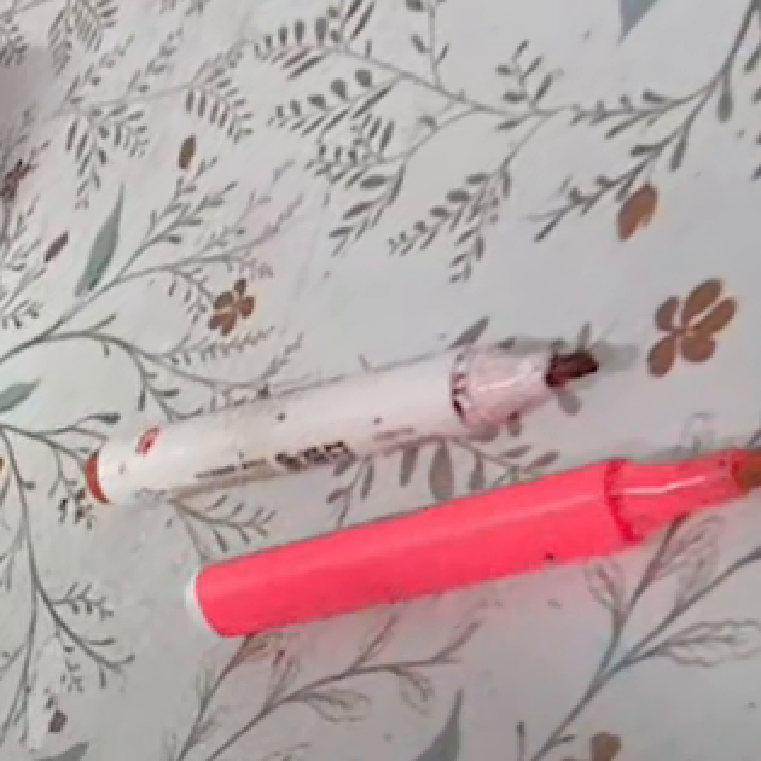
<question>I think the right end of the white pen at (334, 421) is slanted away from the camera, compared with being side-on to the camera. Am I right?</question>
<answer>No.</answer>
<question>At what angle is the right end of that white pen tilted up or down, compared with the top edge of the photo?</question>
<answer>12 degrees up.</answer>
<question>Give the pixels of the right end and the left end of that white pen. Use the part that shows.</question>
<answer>(603, 363) and (84, 474)</answer>
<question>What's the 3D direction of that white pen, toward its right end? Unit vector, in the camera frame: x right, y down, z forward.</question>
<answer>[0.80, -0.16, -0.58]</answer>
